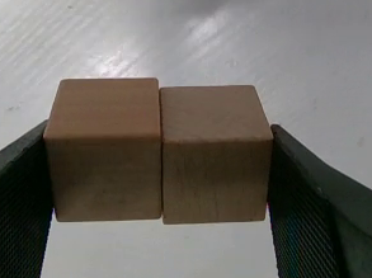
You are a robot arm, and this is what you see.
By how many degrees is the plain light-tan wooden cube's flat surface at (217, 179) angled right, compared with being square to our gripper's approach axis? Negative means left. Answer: 6
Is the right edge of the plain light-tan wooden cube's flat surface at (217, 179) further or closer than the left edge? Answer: further
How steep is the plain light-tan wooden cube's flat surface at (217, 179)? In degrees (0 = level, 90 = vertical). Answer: 4°
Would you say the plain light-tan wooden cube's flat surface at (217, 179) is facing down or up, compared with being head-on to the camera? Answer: down
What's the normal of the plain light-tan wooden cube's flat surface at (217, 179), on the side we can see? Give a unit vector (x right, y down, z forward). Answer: x=0.09, y=0.56, z=-0.82
